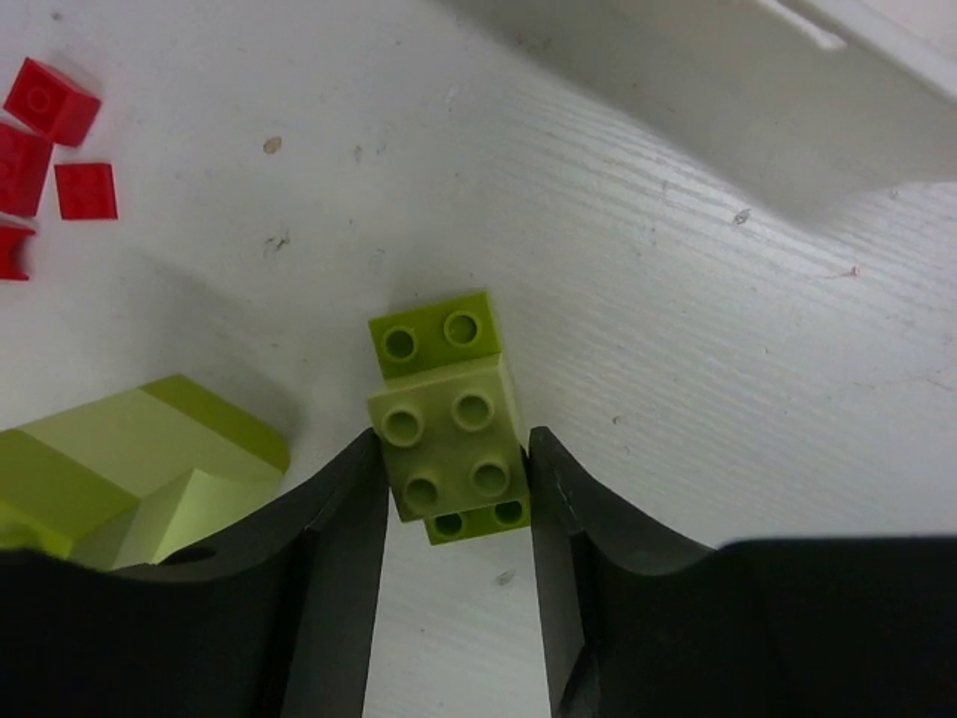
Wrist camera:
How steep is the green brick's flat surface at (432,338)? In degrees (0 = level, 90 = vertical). 9°
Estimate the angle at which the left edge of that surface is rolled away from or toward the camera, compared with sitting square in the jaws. 0°
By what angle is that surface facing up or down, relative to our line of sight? down by 1°
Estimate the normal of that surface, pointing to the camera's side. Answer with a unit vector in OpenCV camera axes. [-0.02, 0.05, -1.00]
